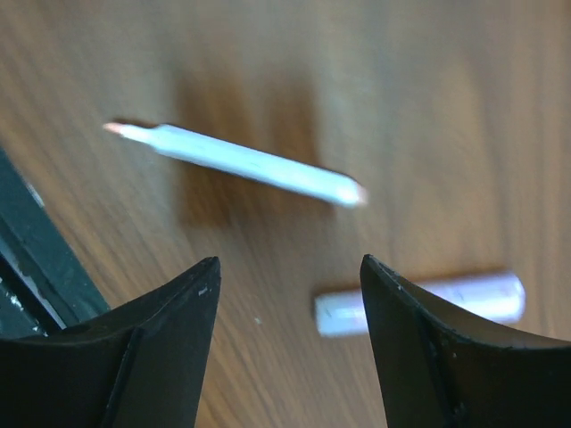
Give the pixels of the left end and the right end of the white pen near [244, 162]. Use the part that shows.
[104, 123] and [368, 197]
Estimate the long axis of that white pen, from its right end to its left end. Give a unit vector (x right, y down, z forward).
[-0.95, -0.25, -0.19]
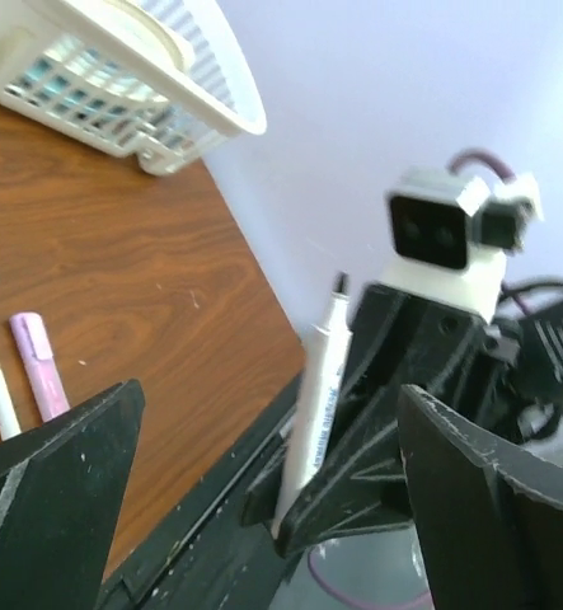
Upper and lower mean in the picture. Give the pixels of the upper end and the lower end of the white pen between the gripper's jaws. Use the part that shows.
[347, 274] and [282, 539]
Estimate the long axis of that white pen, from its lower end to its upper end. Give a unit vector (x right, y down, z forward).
[0.21, -0.95, -0.22]
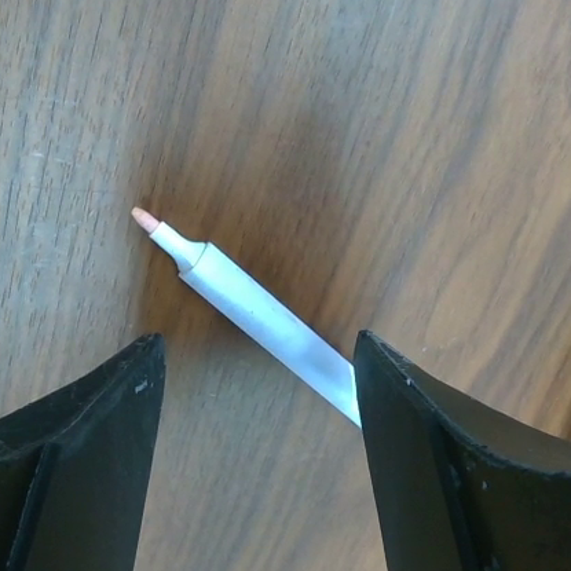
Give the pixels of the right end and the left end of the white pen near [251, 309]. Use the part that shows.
[372, 407] and [131, 211]
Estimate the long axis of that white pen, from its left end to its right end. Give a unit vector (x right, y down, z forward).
[0.72, 0.62, 0.31]
